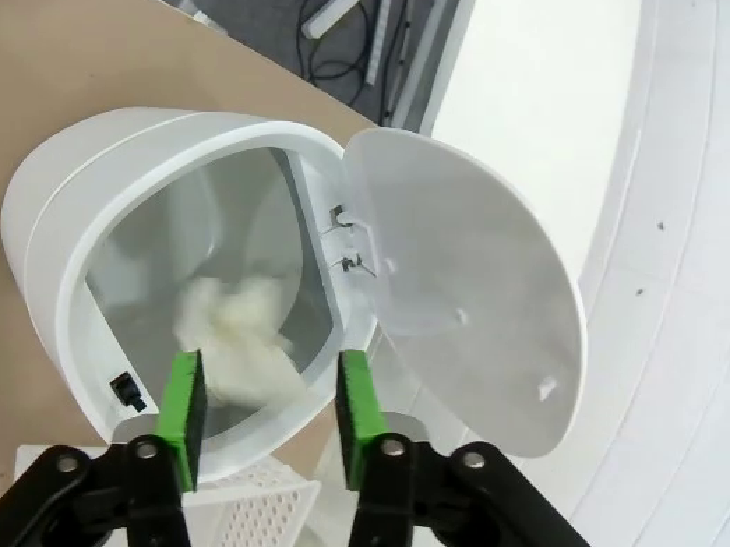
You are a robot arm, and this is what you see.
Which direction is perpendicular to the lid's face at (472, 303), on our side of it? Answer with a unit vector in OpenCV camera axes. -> x=-0.83, y=0.42, z=-0.37
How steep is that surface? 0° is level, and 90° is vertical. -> 76 deg
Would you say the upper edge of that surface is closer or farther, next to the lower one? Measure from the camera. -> Closer
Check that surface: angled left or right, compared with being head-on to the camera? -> Left
